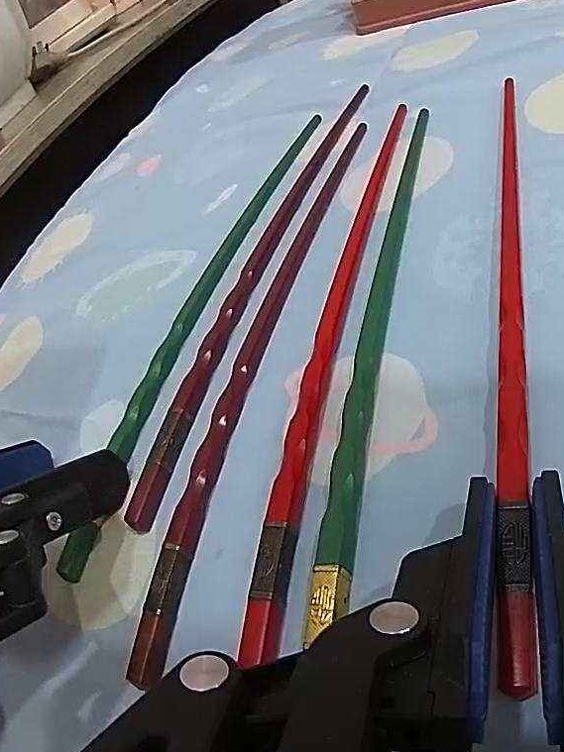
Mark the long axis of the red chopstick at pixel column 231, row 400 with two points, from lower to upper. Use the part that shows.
column 139, row 687 and column 364, row 124

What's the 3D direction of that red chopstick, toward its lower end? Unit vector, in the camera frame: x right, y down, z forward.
x=-0.31, y=0.80, z=-0.52

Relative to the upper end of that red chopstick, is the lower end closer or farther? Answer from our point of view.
closer

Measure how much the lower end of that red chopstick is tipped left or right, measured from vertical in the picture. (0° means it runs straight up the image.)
left by 22 degrees

